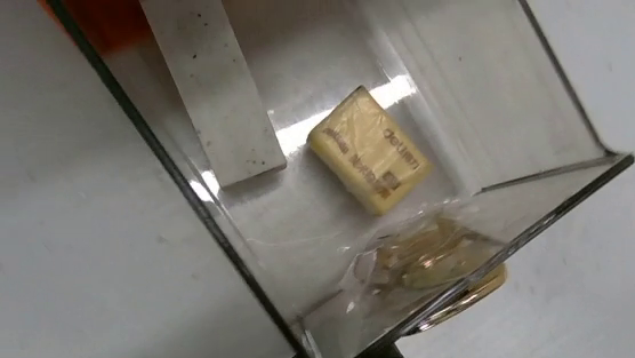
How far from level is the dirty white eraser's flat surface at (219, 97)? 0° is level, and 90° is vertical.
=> 6 degrees
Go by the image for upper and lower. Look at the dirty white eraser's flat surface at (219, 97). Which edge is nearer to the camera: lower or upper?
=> lower
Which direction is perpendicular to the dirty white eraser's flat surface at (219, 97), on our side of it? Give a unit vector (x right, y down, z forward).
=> [0.15, -0.08, -0.99]
